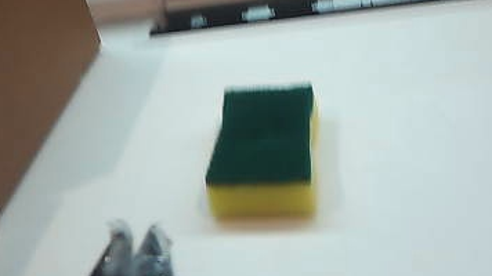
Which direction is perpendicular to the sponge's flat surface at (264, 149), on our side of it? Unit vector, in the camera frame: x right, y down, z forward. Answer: [-0.16, -0.77, -0.62]
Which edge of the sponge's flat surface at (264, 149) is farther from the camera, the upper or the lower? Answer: upper
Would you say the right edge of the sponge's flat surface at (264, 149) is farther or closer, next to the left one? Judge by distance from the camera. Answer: closer
